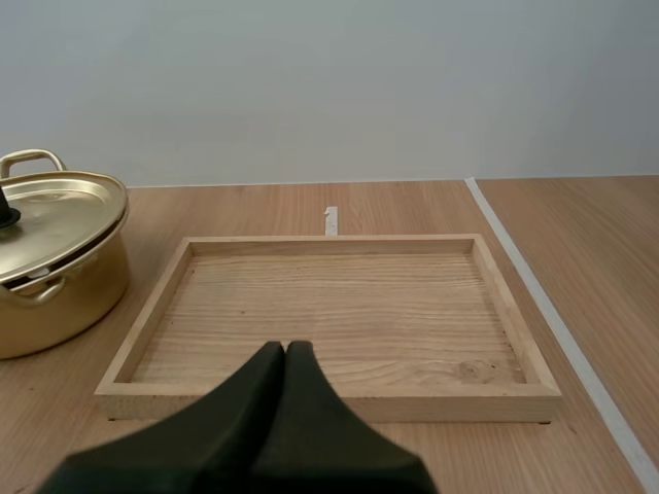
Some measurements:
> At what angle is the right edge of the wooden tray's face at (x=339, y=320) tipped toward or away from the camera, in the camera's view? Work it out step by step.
Normal (right, down, forward): (-0.04, -0.81, -0.59)
Result: toward the camera by 2 deg
